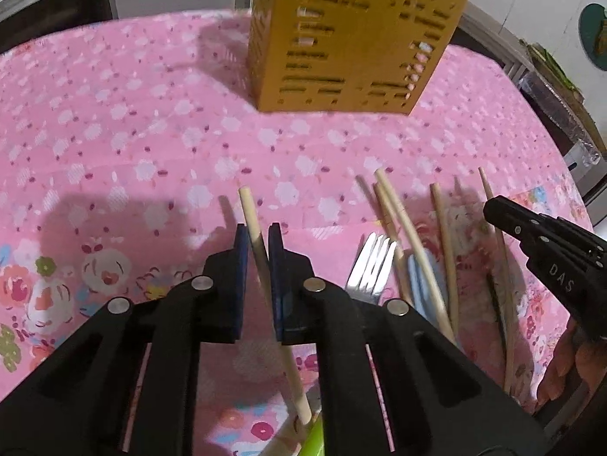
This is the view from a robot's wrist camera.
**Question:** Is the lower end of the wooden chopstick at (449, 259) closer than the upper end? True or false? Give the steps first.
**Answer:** Ends: lower (454, 336); upper (434, 183)
Axis, upper to lower (right, down, forward): [-0.02, 0.92, -0.39]
Result: true

